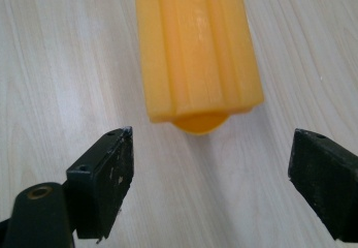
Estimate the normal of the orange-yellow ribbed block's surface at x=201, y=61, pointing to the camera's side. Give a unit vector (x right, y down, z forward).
x=-0.03, y=-0.19, z=-0.98
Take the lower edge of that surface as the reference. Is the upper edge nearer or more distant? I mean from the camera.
More distant.
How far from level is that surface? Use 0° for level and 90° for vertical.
4 deg.
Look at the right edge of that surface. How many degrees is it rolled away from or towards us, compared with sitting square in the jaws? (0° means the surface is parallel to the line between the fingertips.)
0 deg.
